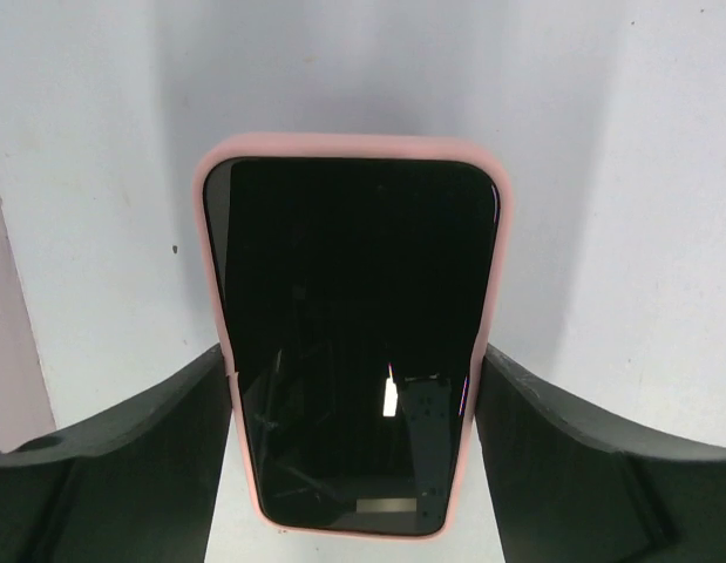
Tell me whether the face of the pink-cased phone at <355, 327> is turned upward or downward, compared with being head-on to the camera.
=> down
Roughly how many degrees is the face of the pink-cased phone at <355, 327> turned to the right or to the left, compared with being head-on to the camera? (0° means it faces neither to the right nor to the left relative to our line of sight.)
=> 4° left
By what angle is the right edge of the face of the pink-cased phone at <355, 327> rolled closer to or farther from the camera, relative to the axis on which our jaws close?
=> 2° closer
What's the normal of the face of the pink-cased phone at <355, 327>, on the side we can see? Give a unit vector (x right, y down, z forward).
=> x=-0.05, y=0.40, z=-0.91
